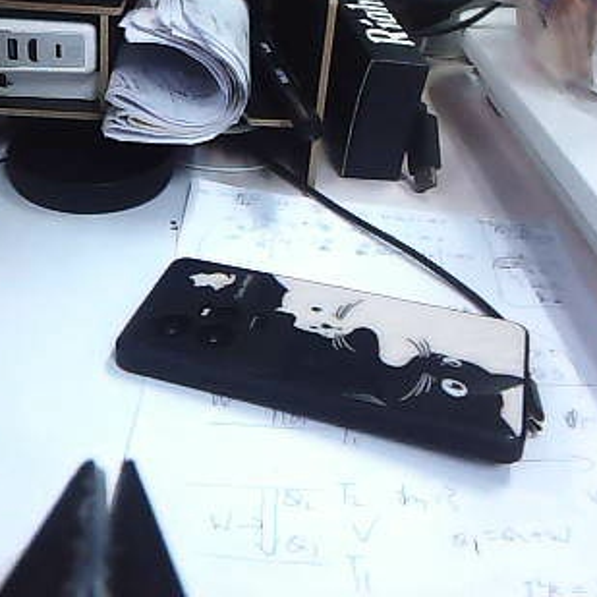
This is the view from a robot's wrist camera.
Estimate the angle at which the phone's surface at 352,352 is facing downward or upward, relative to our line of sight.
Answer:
52 degrees upward.
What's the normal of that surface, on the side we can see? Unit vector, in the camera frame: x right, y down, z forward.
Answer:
x=0.07, y=-0.82, z=-0.57
